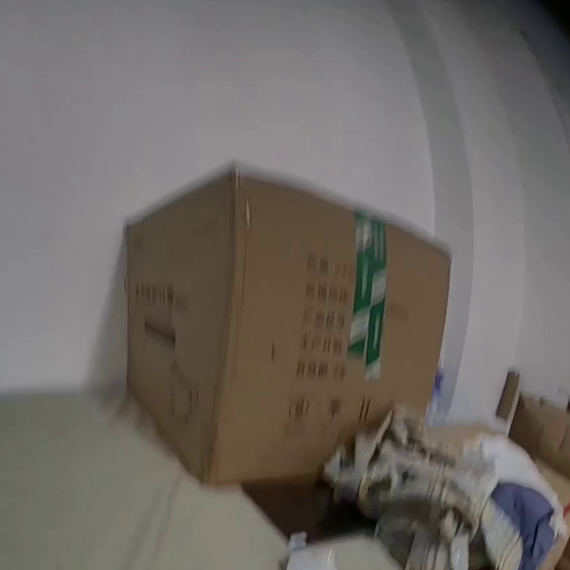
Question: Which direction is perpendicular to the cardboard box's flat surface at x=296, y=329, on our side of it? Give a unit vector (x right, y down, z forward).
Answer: [0.56, 0.06, -0.82]

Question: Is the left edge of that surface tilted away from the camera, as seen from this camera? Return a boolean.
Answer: false

